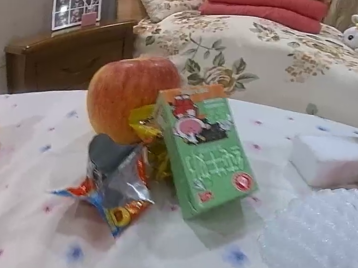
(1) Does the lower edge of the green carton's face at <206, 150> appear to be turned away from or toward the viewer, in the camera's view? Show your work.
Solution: Normal (right, down, forward): (0.29, -0.42, -0.86)
Result: toward
